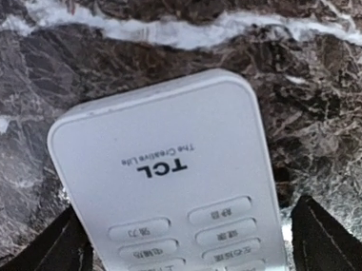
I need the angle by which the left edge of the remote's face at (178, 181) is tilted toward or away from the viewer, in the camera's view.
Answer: 3 degrees toward the viewer
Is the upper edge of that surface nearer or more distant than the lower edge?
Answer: nearer
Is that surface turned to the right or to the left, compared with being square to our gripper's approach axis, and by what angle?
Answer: 5 degrees to the right
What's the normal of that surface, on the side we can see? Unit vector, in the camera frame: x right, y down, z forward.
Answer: [0.05, 0.35, -0.94]
